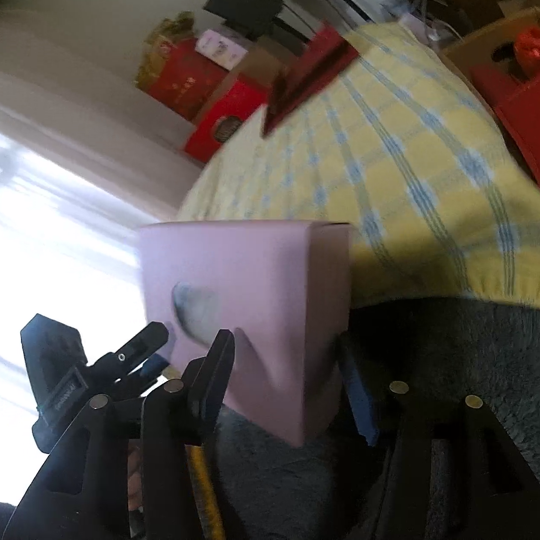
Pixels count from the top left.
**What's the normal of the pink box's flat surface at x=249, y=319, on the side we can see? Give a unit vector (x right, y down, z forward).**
x=-0.67, y=0.10, z=-0.73

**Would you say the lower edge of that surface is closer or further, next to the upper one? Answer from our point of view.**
Further.

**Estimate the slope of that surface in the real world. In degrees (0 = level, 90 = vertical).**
30°.

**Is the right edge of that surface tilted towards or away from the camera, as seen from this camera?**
Towards the camera.

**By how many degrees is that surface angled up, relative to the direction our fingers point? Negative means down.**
8

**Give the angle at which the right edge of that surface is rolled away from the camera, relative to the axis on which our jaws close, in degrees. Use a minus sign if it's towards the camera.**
-39

